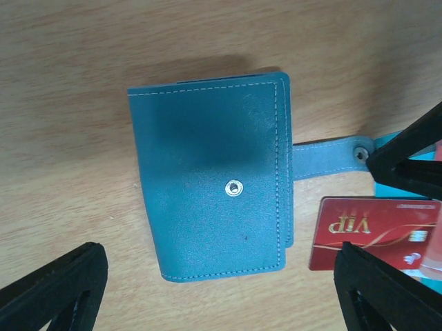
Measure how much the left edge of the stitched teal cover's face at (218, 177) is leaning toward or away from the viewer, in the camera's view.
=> 5 deg toward the viewer
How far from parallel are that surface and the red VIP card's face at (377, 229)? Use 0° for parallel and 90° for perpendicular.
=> 2 deg
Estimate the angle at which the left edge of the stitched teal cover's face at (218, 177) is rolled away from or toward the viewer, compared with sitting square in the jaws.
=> 5 deg toward the viewer
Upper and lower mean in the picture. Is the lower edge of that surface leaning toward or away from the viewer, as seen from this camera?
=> Away from the viewer
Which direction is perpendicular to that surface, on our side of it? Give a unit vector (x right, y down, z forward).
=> [0.08, 0.28, -0.96]
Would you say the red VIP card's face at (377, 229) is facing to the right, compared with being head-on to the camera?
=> Yes
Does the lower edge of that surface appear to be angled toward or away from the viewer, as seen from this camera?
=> Away from the viewer
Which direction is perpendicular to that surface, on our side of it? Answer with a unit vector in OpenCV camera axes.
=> [0.12, 0.30, -0.95]
